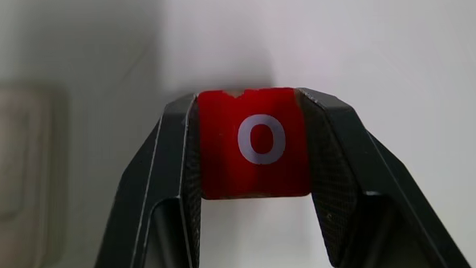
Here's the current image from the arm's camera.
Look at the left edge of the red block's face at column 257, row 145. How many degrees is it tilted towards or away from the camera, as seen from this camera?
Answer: 7 degrees towards
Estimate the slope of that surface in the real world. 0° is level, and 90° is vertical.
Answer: 10 degrees
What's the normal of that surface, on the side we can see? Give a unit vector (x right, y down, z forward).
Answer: [0.06, -0.01, -1.00]
